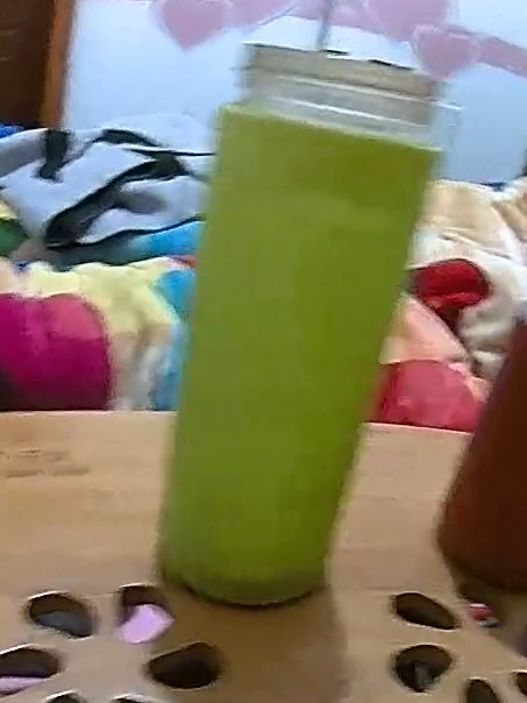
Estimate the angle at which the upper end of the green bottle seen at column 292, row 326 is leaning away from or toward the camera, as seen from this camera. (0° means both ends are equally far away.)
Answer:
25° toward
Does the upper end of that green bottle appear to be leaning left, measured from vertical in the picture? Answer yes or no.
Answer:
No
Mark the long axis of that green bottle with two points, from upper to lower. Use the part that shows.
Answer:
column 351, row 56 and column 239, row 604
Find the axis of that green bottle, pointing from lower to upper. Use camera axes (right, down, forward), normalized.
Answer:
(0.15, -0.90, -0.40)
